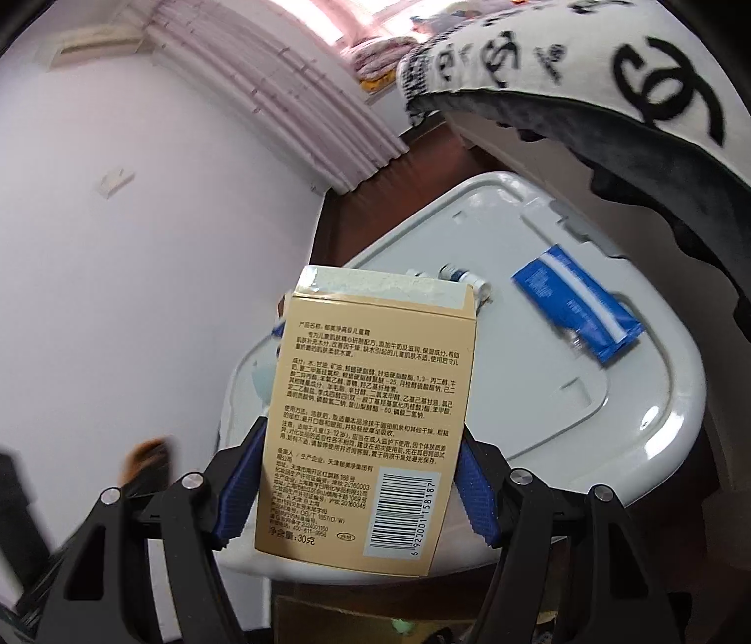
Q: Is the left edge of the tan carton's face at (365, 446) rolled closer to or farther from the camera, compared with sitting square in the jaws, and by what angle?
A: farther by 3 deg
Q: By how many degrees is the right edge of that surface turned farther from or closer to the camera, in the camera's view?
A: closer by 2 deg
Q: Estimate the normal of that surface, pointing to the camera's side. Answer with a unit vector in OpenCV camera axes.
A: (0.01, -0.19, -0.98)
